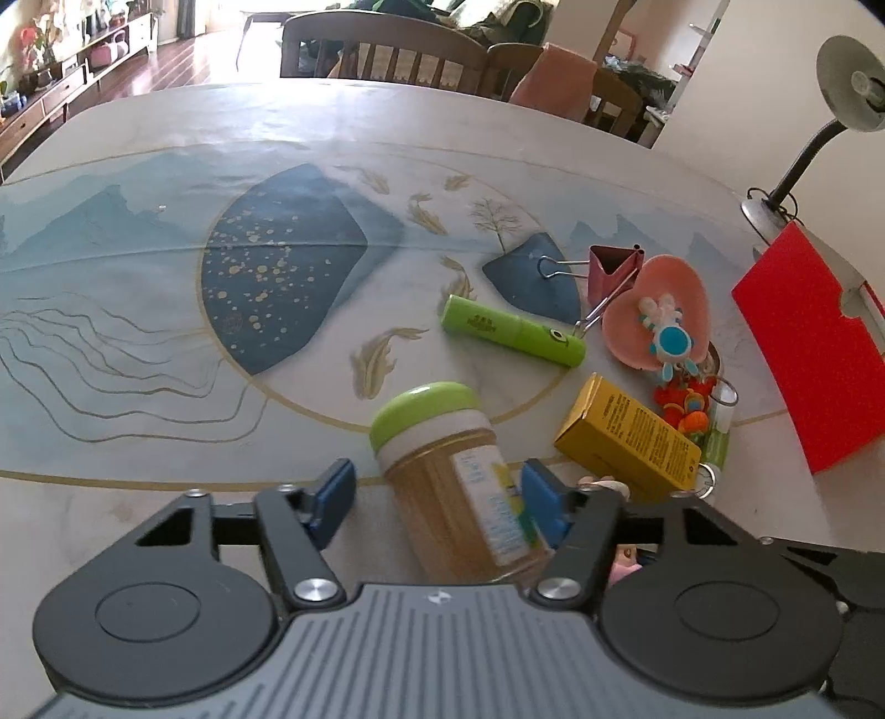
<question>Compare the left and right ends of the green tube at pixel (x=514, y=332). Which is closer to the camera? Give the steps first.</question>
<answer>Ends: left (x=444, y=308); right (x=584, y=356)
Axis, right to left (right, down, forward): x=-0.95, y=-0.30, z=-0.12
Result: Left.</answer>
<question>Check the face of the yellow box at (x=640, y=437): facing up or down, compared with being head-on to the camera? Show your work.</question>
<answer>Normal (right, down, forward): x=0.22, y=-0.55, z=-0.81
Result: Up.</answer>
